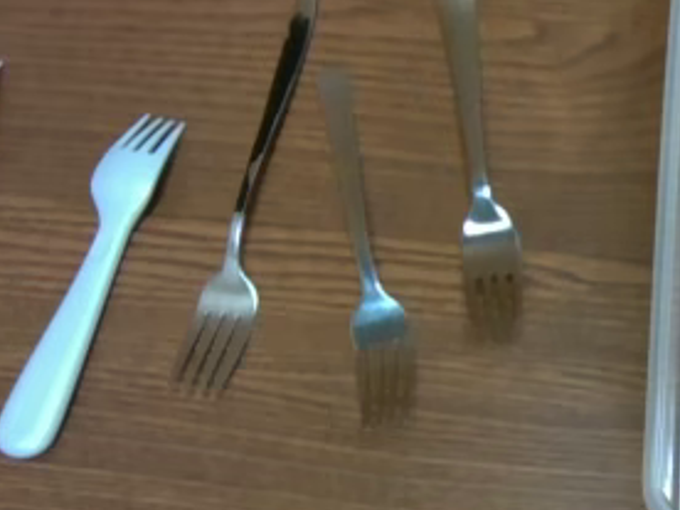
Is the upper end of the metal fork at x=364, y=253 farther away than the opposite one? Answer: yes
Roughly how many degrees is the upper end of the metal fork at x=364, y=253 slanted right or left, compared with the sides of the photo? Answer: left by 11 degrees
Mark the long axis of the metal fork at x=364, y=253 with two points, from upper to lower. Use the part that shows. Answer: x=330, y=70 and x=396, y=420
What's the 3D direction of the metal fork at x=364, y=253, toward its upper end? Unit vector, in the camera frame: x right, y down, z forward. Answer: (-0.12, -0.87, 0.48)
